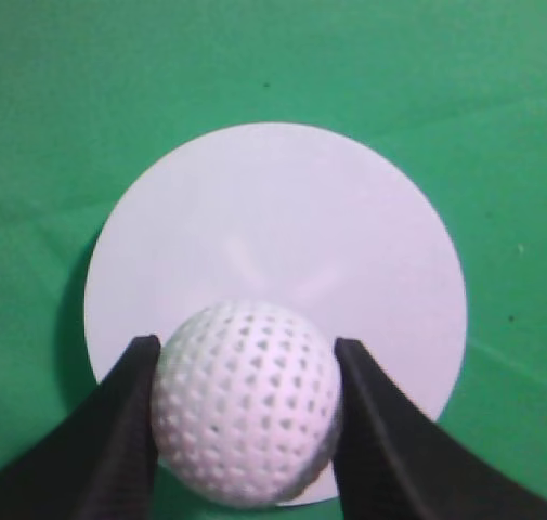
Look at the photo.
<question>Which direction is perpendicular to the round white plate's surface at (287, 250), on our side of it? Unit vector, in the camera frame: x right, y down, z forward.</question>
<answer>[0.01, 0.02, -1.00]</answer>
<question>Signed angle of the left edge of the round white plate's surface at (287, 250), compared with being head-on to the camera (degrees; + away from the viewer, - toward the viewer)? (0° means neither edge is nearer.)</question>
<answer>-2</answer>
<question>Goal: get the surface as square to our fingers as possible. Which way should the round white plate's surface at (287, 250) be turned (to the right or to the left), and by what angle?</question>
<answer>turn it 3° right</answer>
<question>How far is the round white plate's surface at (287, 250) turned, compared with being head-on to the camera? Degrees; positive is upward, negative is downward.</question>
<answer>0</answer>
